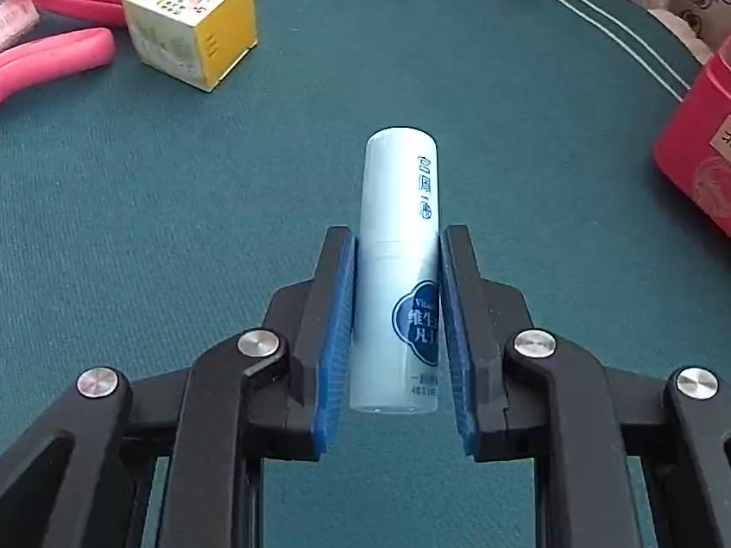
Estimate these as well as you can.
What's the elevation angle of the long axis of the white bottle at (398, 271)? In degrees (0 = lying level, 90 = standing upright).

3°.

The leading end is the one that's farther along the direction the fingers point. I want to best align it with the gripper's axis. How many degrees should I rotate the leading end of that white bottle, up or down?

Turn it 35° down.

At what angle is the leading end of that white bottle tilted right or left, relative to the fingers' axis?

3° right.

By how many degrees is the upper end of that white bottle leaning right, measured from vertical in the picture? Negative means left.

3

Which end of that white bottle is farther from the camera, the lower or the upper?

Upper.

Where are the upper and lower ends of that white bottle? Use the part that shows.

(404, 127) and (390, 414)

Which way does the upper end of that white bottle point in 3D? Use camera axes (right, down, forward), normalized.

(0.08, -0.93, 0.36)

